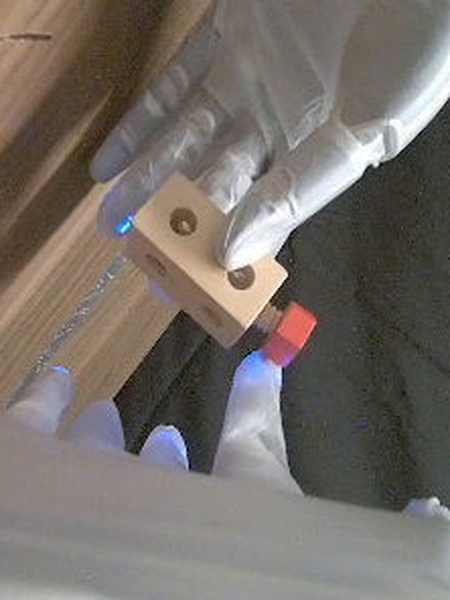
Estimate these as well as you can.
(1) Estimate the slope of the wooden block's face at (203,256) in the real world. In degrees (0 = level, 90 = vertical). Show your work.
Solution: Normal (right, down, forward): (0.21, -0.33, -0.92)
Up: (0.79, 0.59, -0.18)
Result: 82 degrees
